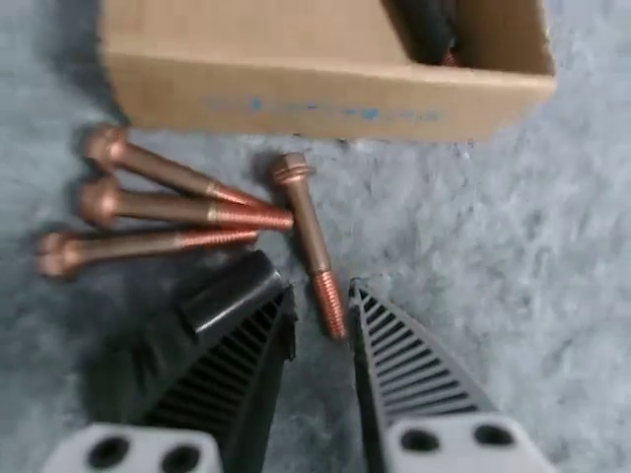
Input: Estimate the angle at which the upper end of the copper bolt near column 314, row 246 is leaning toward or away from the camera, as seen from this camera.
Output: 1 degree away from the camera
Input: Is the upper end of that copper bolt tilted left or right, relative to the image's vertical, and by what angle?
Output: 16 degrees left
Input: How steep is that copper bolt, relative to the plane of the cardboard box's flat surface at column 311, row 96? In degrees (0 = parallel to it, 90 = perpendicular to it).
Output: 74 degrees
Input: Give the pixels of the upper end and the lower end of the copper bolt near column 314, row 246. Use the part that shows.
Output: column 287, row 154 and column 341, row 339
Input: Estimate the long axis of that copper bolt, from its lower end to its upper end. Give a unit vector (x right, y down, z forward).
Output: (-0.28, -0.96, 0.04)
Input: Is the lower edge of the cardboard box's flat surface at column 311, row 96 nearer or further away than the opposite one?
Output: further away
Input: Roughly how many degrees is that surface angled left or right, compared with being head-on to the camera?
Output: 5 degrees right
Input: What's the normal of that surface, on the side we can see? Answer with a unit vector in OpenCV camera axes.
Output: (0.05, 0.98, -0.19)
